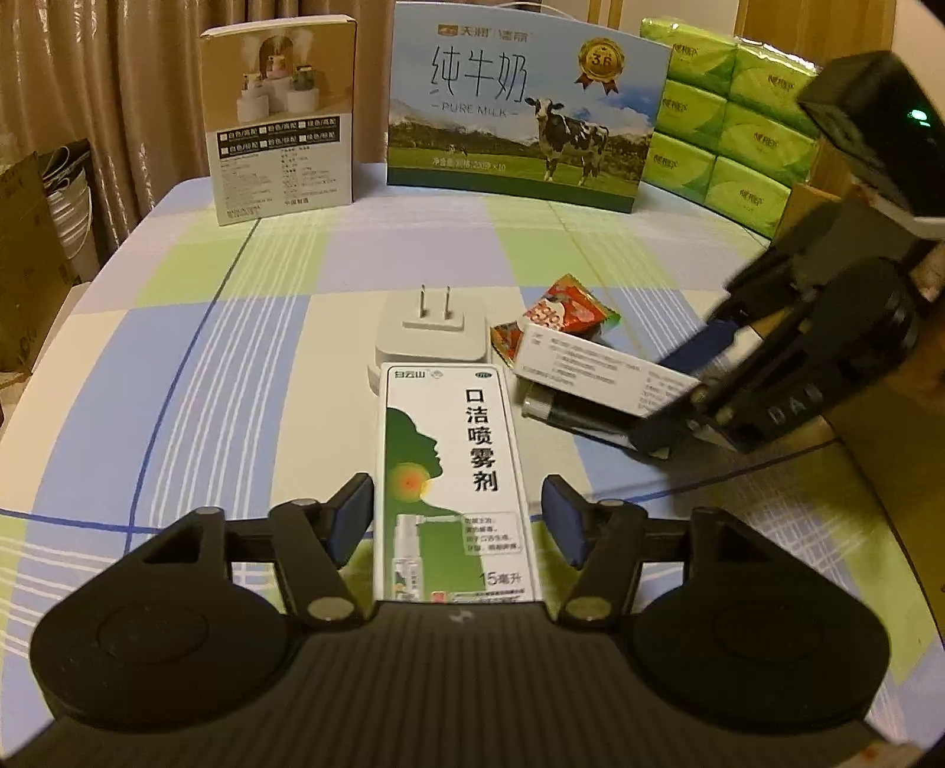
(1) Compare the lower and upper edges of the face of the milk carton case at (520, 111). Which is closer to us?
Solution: upper
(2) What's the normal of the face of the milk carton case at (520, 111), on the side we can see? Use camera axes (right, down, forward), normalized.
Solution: (0.00, 0.70, -0.71)
